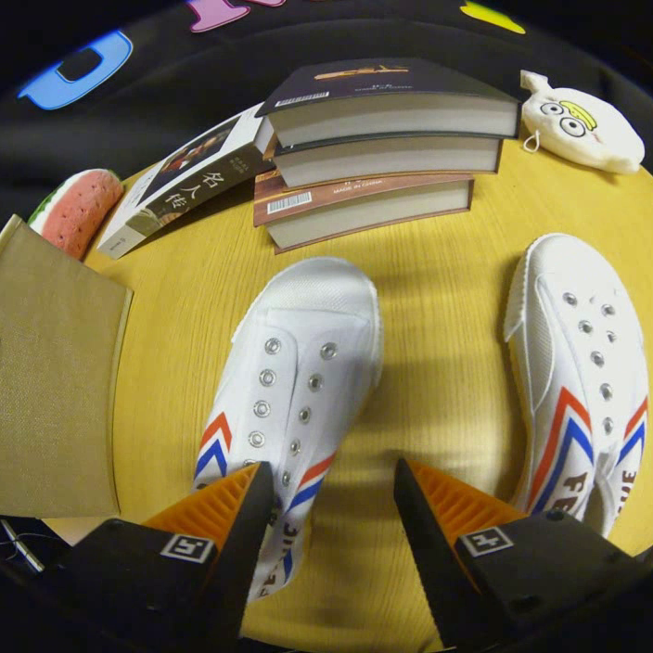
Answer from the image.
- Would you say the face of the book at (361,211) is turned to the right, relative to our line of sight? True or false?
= True.
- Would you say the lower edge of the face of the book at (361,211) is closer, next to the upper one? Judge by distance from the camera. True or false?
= False.
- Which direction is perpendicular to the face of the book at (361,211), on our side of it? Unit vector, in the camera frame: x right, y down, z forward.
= (0.13, 0.86, -0.49)
